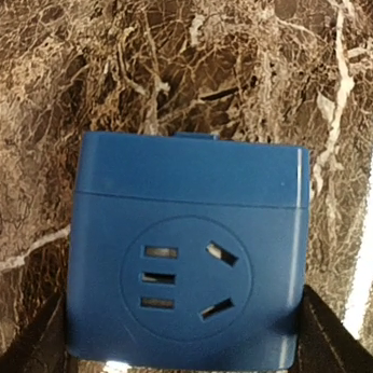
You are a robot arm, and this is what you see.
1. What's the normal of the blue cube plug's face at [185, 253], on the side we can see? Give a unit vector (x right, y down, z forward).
x=0.03, y=-0.04, z=-1.00
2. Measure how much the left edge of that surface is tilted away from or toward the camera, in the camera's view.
toward by 2°
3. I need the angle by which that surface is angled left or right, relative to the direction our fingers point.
right by 2°
